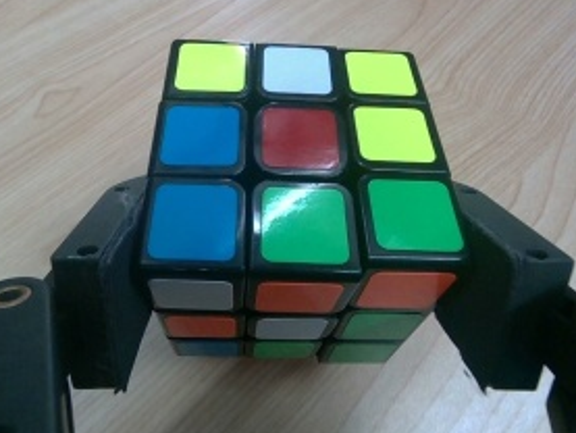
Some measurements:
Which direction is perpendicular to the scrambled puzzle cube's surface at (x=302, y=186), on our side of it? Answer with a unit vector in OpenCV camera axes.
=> [0.10, -0.45, -0.89]
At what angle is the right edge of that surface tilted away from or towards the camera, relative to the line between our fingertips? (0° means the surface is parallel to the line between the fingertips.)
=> 1 deg away
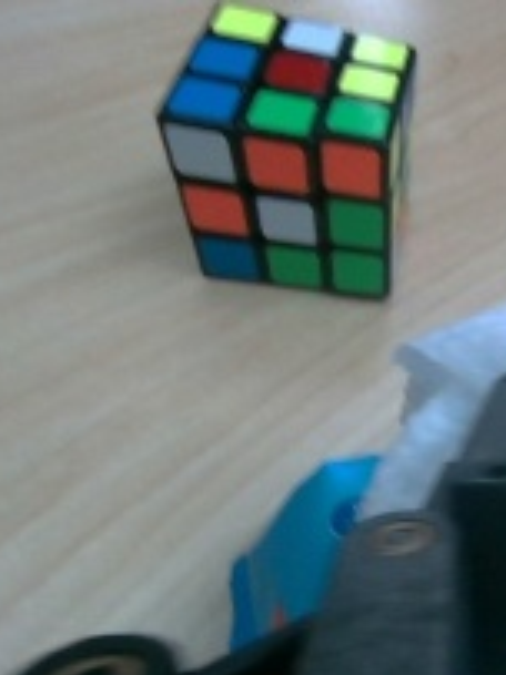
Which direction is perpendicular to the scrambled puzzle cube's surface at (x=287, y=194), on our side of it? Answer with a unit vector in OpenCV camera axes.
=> [-0.23, 0.74, -0.63]
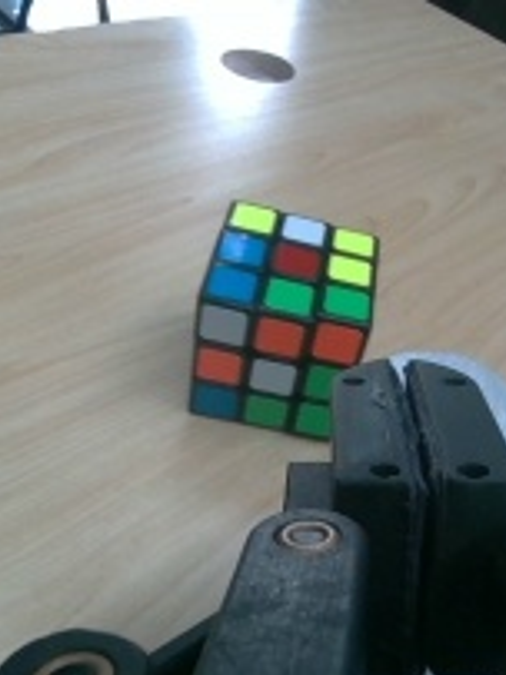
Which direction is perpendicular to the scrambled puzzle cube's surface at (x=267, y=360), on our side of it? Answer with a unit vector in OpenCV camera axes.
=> [-0.16, 0.65, -0.74]
